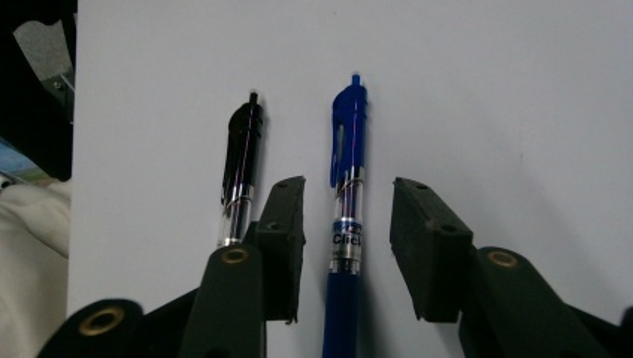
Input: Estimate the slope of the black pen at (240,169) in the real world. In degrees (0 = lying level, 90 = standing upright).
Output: 1 degree.
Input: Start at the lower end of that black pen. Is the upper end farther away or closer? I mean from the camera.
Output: Farther away.
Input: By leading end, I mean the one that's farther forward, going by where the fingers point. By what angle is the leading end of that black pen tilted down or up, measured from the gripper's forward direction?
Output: 48 degrees up.
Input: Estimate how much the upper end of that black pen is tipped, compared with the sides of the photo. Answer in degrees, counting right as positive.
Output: 7
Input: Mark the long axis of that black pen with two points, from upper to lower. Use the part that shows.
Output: (250,92) and (231,247)
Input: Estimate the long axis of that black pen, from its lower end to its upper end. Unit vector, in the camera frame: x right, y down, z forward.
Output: (0.01, -0.91, 0.41)
